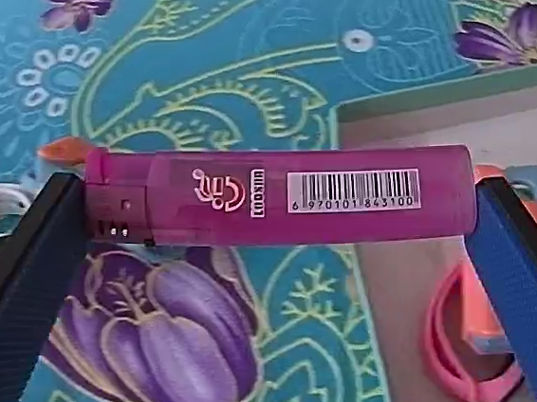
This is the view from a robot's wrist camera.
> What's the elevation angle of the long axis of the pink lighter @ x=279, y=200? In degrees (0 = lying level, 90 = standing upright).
6 deg.
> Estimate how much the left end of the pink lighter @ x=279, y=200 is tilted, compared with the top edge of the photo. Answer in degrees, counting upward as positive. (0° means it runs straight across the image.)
0
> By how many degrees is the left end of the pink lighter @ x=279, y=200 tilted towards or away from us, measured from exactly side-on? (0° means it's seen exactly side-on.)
5 deg towards.
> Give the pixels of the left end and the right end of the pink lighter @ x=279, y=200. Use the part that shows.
x=83, y=194 and x=475, y=192
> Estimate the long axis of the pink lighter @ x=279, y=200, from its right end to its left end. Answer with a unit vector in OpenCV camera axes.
[-1.00, 0.00, -0.07]
